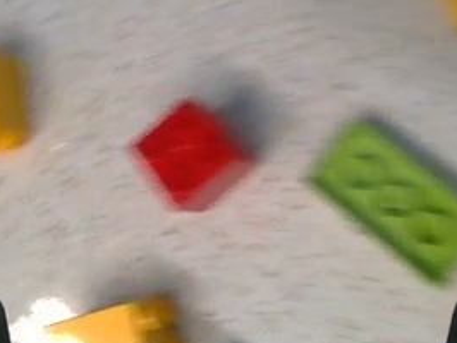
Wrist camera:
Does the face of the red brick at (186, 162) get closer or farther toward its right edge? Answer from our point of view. Closer
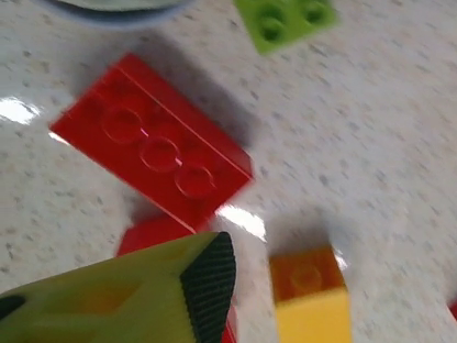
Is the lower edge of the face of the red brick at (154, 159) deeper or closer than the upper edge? Deeper
